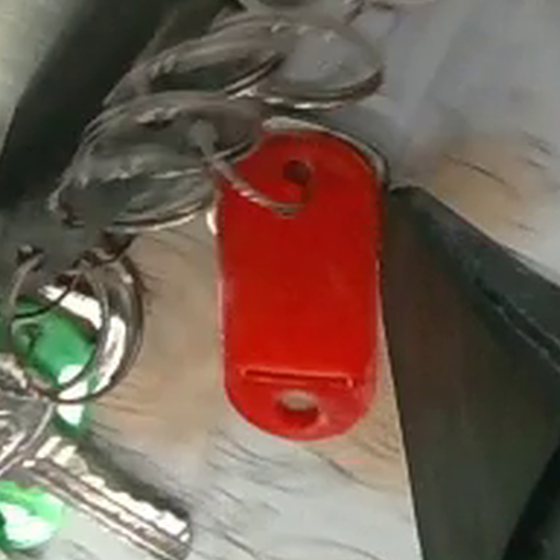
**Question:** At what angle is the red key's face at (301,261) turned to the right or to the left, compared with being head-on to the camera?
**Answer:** To the left by 1°

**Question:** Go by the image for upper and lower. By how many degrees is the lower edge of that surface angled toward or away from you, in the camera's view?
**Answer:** Away from me by 12°

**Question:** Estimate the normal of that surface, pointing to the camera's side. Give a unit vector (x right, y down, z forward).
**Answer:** [-0.03, 0.22, -0.97]

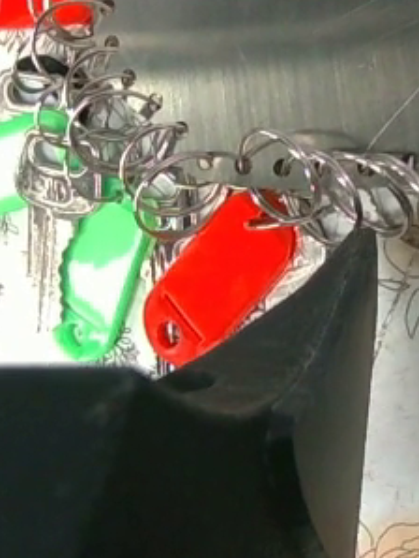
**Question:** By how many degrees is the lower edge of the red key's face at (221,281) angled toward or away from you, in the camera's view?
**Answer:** Away from me by 11°

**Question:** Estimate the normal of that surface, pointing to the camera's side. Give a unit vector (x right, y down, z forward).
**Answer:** [-0.57, 0.16, -0.80]

